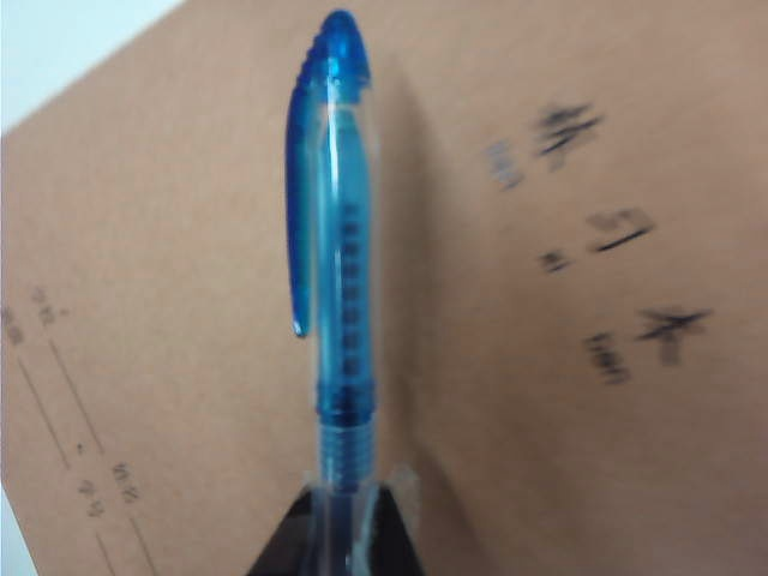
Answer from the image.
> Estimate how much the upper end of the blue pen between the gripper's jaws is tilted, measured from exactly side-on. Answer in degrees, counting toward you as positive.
3
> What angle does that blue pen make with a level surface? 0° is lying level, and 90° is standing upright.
2 degrees
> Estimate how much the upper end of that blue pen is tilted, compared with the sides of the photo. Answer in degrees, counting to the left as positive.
4
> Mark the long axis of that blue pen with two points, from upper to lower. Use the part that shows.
(316, 11) and (357, 573)
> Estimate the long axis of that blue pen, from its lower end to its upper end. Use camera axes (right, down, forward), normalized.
x=-0.07, y=-1.00, z=-0.05
